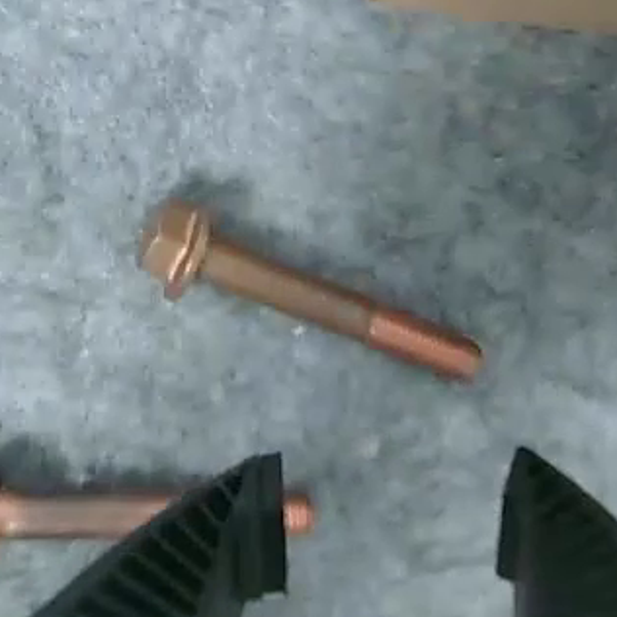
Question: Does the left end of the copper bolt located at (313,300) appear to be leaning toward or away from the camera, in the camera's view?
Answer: toward

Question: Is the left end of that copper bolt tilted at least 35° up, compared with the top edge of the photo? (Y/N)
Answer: N

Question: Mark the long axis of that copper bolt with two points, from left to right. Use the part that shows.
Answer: (144,234) and (480,364)

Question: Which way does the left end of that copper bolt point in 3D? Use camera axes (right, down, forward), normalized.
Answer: x=-0.88, y=-0.34, z=-0.33

